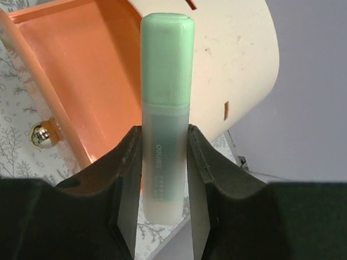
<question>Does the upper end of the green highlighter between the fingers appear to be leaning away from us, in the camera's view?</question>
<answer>No</answer>
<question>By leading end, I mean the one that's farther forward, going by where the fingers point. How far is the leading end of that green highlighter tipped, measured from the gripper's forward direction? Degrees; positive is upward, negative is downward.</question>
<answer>59</answer>
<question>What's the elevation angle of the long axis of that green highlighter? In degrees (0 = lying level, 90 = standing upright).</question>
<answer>18 degrees</answer>
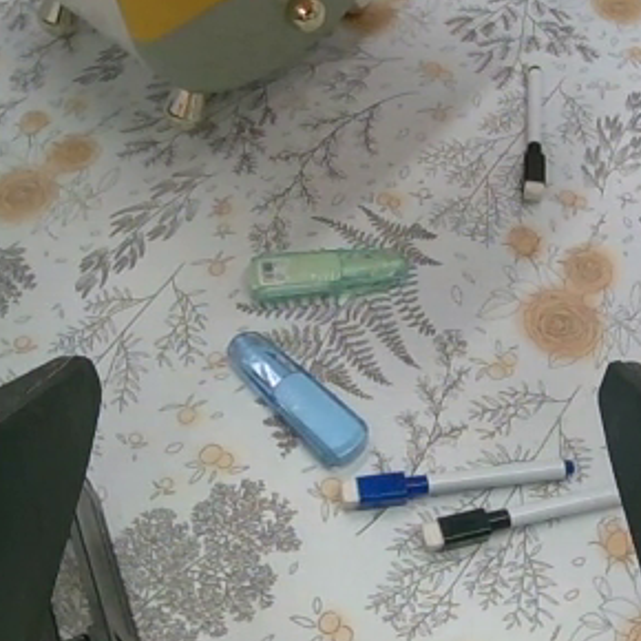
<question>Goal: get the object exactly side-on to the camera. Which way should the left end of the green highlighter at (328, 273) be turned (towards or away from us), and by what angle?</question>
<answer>Turn it away from us by 11 degrees</answer>
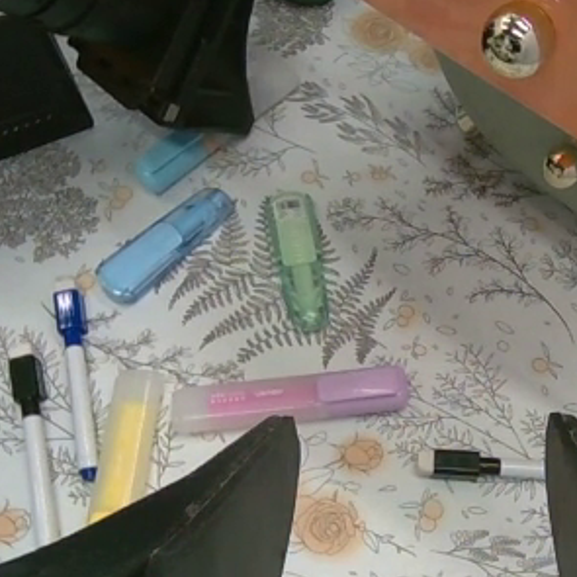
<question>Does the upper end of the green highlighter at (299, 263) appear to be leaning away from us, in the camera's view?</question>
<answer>Yes</answer>
